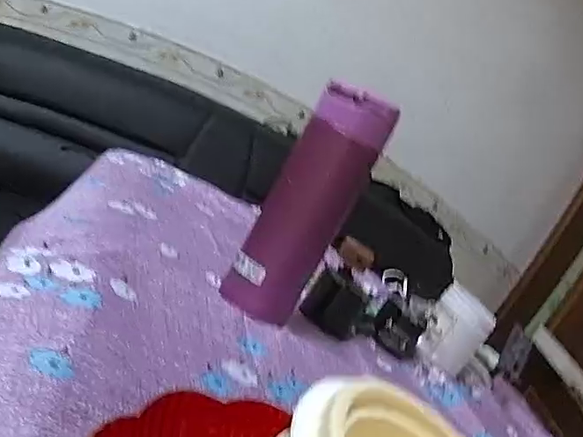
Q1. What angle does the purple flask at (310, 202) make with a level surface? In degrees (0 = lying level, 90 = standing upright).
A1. 83°

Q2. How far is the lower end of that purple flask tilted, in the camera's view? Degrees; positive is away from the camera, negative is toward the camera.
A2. 0

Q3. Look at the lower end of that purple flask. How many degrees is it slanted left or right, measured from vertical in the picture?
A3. Left by 27°

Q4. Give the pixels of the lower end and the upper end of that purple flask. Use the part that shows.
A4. (249, 315) and (367, 89)

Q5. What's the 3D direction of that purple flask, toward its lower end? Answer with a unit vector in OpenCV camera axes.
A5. (-0.48, 0.88, 0.04)

